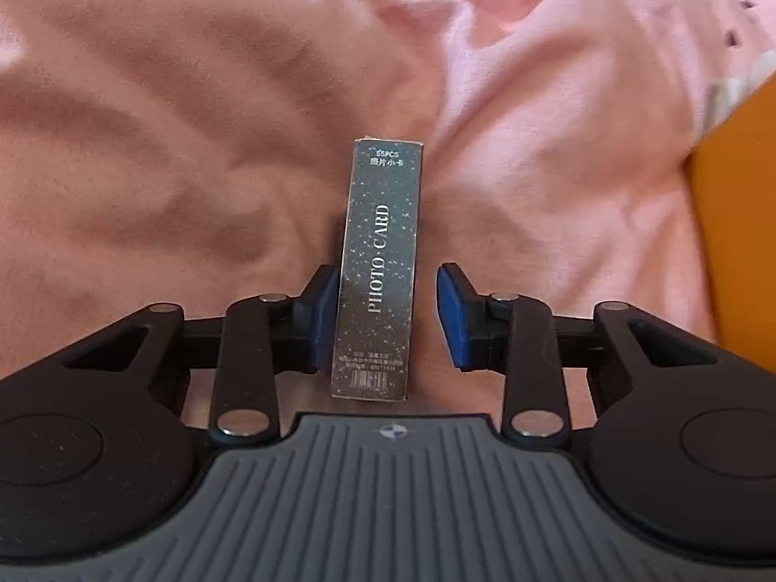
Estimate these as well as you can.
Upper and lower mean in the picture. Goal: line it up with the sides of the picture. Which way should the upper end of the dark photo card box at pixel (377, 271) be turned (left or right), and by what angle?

Turn it 7 degrees left

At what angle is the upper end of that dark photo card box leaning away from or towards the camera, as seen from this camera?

16 degrees away from the camera

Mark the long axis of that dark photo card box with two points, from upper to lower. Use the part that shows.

(392, 140) and (362, 401)

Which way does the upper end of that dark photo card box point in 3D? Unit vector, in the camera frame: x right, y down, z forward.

x=0.10, y=-0.97, z=0.23

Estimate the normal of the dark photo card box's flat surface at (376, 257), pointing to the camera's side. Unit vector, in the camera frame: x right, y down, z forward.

x=0.04, y=-0.22, z=-0.97

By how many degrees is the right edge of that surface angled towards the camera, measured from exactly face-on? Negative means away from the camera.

-1

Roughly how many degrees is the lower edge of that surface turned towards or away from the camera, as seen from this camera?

17 degrees towards the camera

